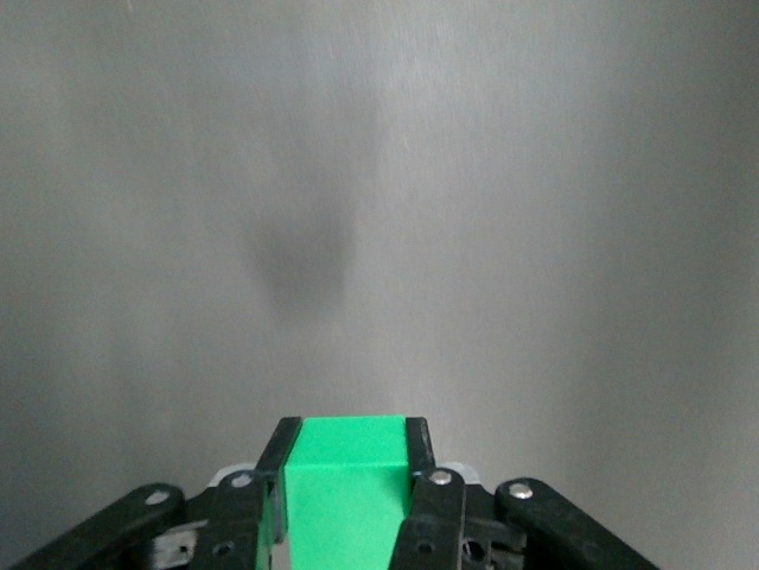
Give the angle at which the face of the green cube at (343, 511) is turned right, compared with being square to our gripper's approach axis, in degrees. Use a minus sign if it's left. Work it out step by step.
Normal (right, down, forward): (0.06, 0.07, -1.00)
Fingers: (0.01, -0.08, 1.00)
Result: 4
